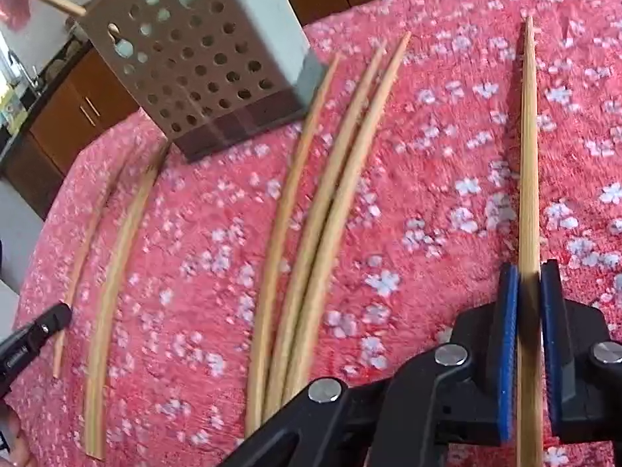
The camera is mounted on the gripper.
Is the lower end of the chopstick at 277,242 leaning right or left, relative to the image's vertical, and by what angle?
12° left.
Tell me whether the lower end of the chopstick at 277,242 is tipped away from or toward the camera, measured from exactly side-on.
Toward.
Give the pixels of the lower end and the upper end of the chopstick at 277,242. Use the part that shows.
254,437 and 337,53
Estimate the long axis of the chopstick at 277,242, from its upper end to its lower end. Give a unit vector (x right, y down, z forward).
(-0.18, 0.84, -0.52)
